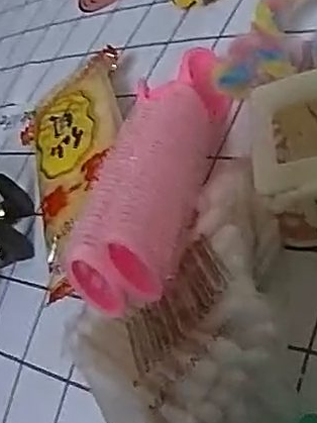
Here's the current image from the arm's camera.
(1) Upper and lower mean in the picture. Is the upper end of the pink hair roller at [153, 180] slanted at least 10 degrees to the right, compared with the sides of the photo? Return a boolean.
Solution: True
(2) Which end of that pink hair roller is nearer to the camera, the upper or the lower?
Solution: Lower.
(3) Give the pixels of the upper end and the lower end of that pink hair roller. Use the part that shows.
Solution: [211, 51] and [105, 313]
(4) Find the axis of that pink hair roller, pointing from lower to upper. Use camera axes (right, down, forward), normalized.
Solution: x=0.22, y=-0.61, z=0.76
